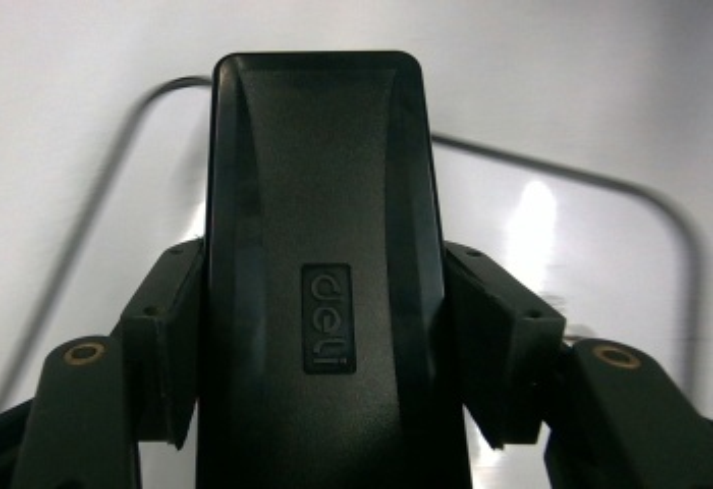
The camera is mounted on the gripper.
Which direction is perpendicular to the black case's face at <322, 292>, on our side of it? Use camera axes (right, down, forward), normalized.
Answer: x=0.17, y=-0.25, z=-0.95
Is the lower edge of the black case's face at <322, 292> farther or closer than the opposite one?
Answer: closer
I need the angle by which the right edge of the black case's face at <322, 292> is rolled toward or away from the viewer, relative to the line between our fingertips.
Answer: 0°
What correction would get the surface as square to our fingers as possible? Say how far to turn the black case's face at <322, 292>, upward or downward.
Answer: turn it downward by 32°
